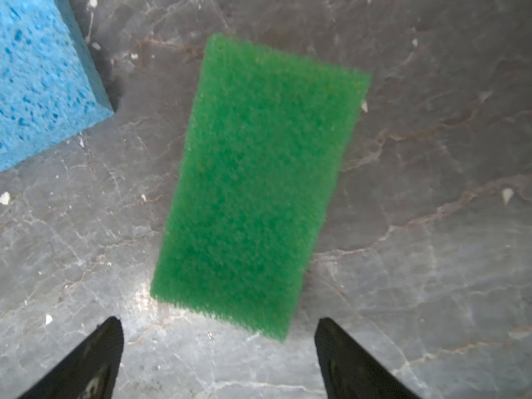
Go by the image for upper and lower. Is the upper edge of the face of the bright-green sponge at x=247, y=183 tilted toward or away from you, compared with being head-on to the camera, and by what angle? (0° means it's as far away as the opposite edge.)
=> toward by 2 deg
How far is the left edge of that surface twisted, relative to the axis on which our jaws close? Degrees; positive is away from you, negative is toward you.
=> 6
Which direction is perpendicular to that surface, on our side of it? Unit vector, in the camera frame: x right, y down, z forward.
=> x=0.11, y=0.10, z=-0.99
